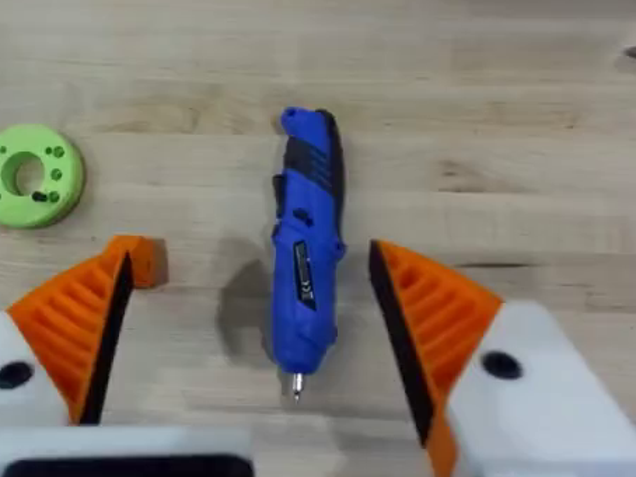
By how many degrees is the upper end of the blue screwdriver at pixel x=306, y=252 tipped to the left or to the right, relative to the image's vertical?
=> 4° right
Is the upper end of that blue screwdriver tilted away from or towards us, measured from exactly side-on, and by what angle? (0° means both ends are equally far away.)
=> 8° away
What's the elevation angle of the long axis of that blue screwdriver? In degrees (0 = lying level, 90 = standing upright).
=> 3°
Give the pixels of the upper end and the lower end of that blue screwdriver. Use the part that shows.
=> x=316, y=109 and x=296, y=400
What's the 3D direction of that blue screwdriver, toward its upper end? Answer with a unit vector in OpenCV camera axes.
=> [0.07, -0.98, 0.16]
